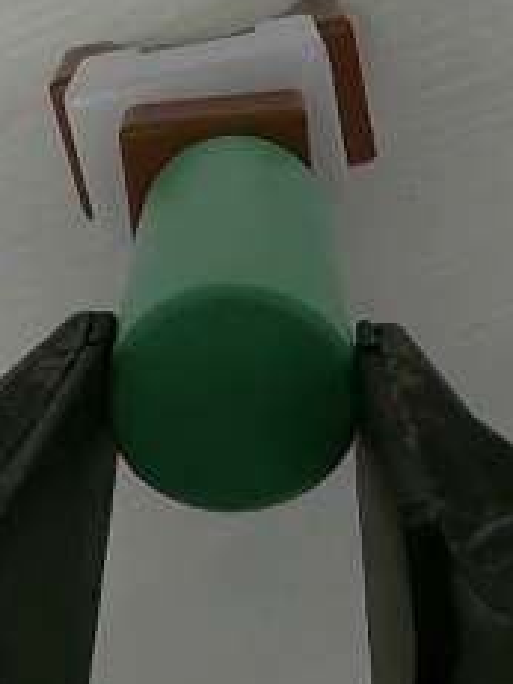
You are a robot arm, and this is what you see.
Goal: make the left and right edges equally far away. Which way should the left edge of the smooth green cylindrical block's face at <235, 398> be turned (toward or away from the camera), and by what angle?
turn it toward the camera by 1 degree
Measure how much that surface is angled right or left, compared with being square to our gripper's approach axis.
right by 2 degrees
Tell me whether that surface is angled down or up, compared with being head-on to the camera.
down
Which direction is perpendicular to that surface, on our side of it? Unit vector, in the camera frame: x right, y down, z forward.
[0.01, 0.40, -0.92]
